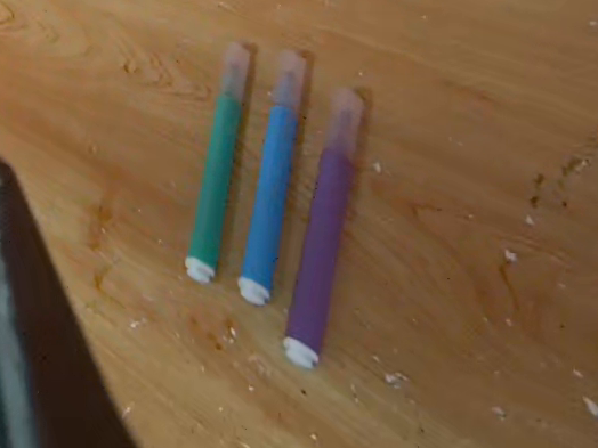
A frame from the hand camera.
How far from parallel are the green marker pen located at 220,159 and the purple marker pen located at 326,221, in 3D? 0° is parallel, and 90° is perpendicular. 6 degrees
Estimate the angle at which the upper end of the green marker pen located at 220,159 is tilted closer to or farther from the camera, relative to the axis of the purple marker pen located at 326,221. 3 degrees farther
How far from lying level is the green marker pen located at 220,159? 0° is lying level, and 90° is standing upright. 1 degree
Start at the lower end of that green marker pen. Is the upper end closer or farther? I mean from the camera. Farther
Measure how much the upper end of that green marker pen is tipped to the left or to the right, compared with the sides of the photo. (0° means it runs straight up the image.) 10 degrees right
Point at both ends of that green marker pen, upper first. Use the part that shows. 240,45 and 199,282
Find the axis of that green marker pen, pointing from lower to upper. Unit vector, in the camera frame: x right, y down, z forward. (0.20, -0.90, 0.39)
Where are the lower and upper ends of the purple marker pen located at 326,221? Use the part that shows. 298,365 and 352,89
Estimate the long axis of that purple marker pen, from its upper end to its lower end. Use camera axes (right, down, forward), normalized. (-0.30, 0.89, -0.35)
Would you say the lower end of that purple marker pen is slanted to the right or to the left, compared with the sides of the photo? Left
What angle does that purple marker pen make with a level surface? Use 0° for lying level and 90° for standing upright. 1 degree
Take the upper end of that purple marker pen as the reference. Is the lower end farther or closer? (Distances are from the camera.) Closer
